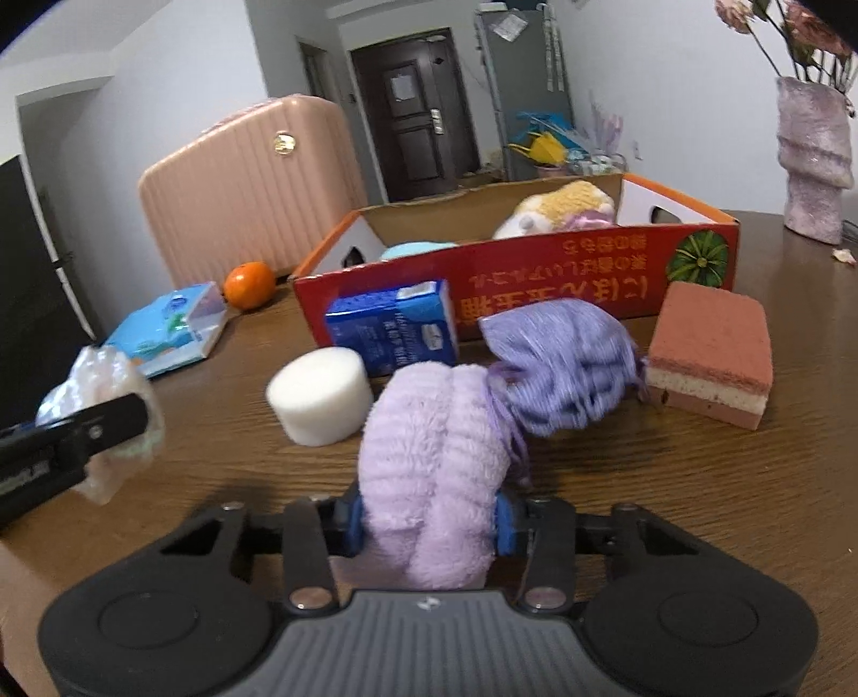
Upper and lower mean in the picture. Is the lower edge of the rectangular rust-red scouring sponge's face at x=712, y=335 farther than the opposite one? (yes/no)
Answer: no
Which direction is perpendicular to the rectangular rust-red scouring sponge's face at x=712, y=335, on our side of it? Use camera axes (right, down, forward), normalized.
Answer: [-0.23, -0.82, -0.52]
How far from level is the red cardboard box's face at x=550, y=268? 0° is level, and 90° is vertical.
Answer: 87 degrees
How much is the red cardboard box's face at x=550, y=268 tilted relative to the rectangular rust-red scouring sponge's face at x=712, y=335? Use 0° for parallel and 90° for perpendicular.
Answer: 88 degrees
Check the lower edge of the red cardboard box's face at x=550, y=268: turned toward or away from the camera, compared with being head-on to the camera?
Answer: away
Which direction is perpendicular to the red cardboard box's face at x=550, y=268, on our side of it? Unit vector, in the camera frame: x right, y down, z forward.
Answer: [-0.01, 0.56, -0.83]
